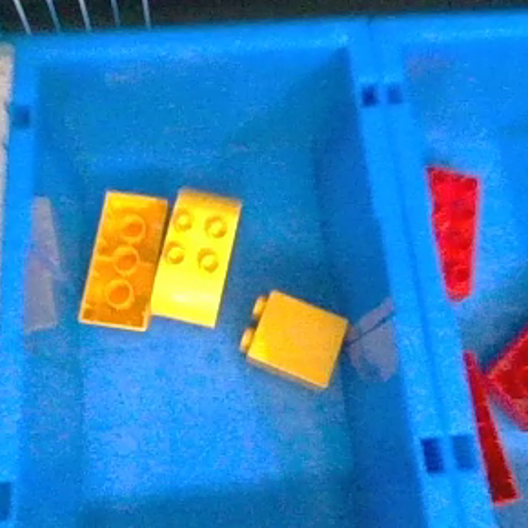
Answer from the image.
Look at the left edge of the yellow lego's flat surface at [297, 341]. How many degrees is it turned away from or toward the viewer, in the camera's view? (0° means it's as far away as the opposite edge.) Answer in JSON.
{"direction": "toward", "degrees": 5}
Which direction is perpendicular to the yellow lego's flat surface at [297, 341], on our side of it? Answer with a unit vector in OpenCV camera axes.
(0.04, -0.19, -0.98)
